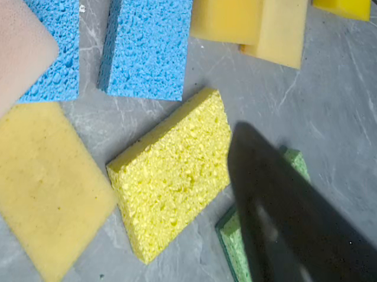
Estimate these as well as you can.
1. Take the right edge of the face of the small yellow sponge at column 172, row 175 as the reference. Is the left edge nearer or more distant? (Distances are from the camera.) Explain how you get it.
Normal (right, down, forward): [0.68, 0.29, -0.67]
Result: nearer
